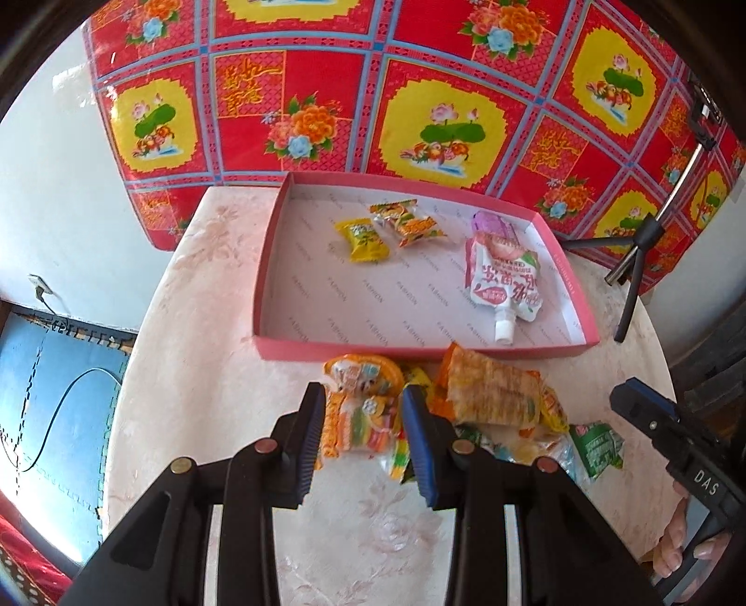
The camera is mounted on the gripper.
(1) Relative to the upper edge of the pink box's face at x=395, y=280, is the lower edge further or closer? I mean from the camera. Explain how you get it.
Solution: Normal (right, down, forward): (0.19, -0.53, -0.82)
Result: closer
